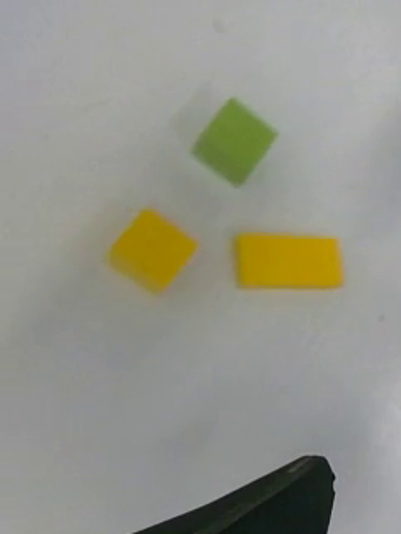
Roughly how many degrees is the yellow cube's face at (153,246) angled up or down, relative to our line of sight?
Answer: 12° up
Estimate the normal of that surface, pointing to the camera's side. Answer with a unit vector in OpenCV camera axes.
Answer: x=0.19, y=-0.19, z=-0.96
